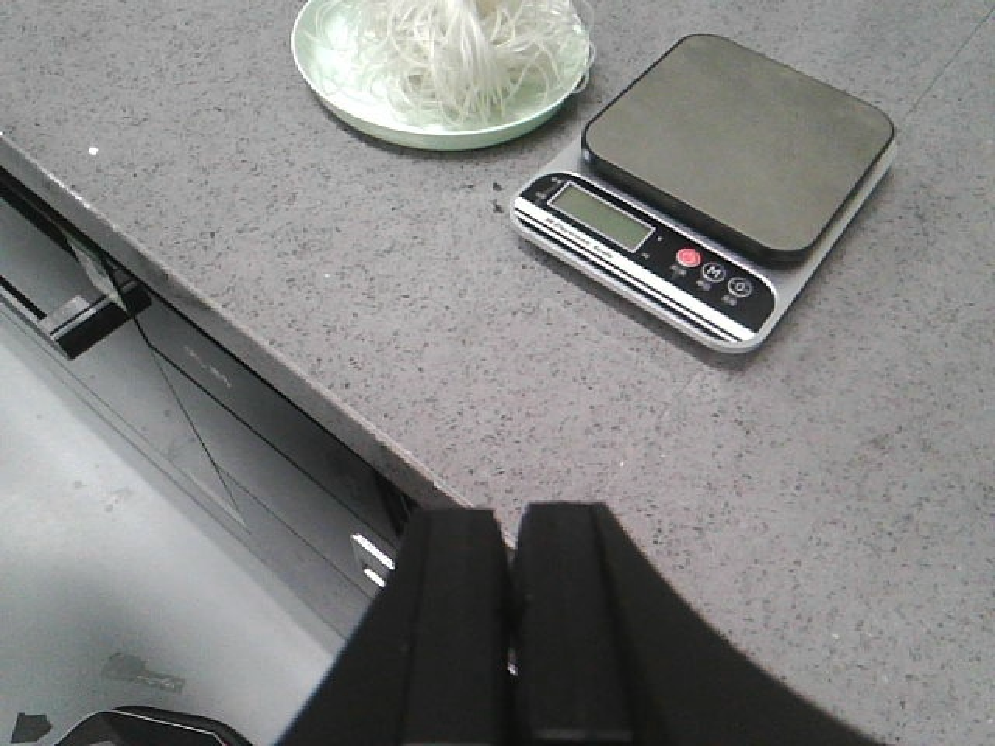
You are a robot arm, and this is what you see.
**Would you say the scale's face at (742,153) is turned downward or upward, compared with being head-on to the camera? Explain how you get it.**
Normal (right, down, forward): [0.06, -0.53, -0.84]
Result: Up.

